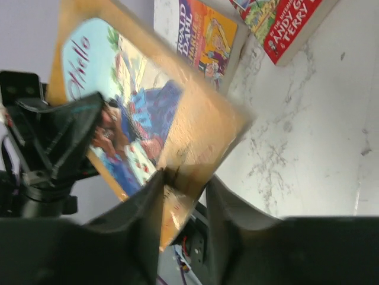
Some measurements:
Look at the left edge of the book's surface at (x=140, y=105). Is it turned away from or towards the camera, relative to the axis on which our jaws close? Away.
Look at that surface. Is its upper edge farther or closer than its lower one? Closer.
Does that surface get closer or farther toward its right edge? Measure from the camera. Closer.
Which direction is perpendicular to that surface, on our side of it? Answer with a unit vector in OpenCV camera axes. (-0.62, 0.21, -0.76)
